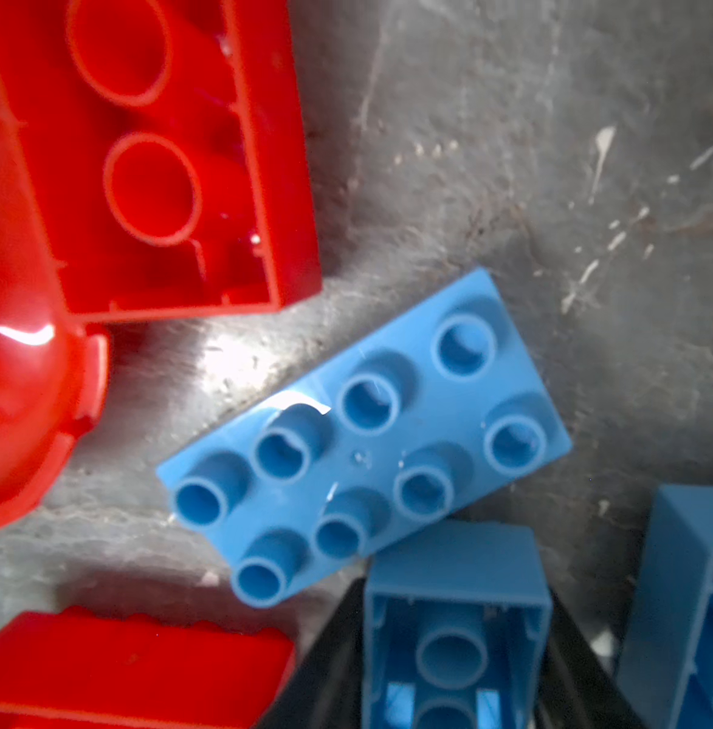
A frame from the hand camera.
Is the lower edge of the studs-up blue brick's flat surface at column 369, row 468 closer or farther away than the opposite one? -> Farther away
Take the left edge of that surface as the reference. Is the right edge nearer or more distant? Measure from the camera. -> Nearer
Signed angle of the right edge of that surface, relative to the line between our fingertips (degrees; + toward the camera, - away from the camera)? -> 1
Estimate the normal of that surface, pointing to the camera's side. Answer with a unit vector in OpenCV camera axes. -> [-0.24, 0.23, -0.94]
